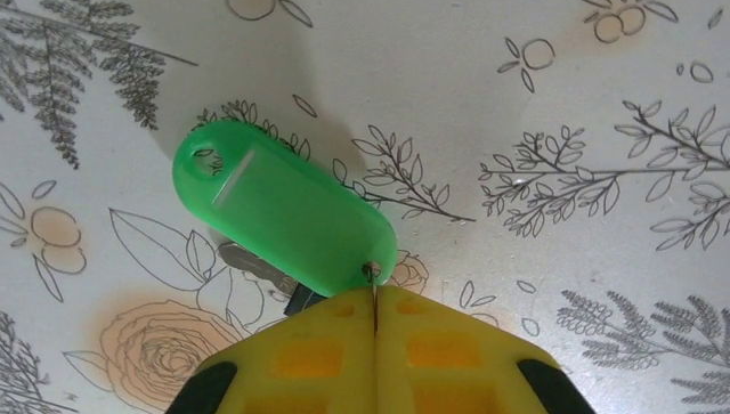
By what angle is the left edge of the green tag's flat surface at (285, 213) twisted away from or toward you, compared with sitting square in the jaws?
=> 3° toward.
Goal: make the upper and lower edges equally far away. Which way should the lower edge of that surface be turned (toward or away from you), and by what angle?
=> Turn it 24° toward me.
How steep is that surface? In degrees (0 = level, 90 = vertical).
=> 8°.
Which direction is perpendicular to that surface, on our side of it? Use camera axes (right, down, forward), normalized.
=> [0.05, 0.39, -0.92]
